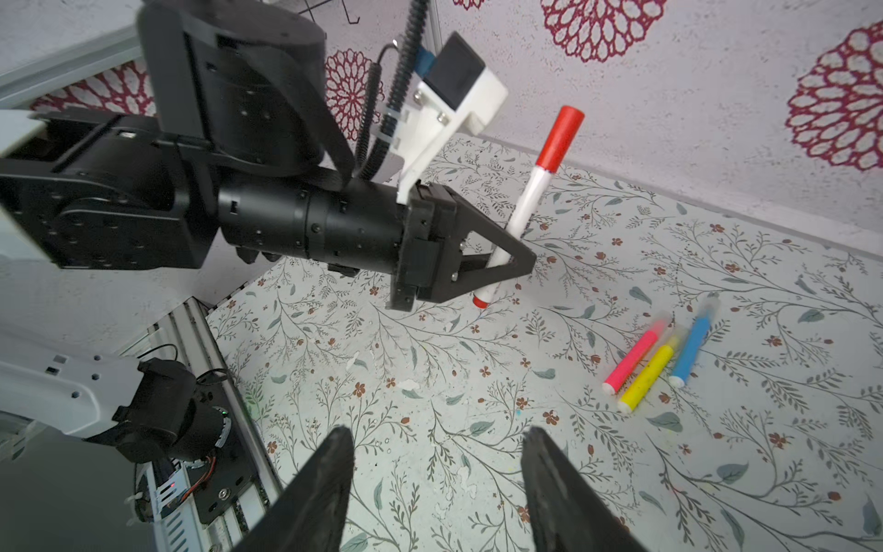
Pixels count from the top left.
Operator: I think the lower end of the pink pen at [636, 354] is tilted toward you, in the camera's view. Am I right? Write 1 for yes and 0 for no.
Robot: 1
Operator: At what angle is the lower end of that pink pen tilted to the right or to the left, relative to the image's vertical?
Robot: To the left by 39 deg.
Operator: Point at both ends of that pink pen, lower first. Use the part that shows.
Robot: [605, 393] and [669, 313]
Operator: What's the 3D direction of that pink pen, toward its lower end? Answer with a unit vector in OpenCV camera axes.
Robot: [-0.76, 0.54, -0.35]
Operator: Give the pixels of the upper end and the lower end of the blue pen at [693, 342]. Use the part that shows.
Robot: [713, 296] and [674, 387]
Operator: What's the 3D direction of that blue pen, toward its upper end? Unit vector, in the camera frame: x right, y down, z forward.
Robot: [0.66, -0.63, 0.40]
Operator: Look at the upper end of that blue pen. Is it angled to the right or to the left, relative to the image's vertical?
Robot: To the right.
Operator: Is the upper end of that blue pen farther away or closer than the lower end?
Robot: Farther away.
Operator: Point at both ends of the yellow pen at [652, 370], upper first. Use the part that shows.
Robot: [685, 327] and [620, 412]
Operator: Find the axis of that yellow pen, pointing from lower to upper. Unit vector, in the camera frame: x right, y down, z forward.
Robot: [0.76, -0.57, 0.31]
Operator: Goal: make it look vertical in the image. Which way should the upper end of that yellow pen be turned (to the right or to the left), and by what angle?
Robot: Turn it to the left by 37 deg.
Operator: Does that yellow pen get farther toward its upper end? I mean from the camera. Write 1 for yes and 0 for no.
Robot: 1
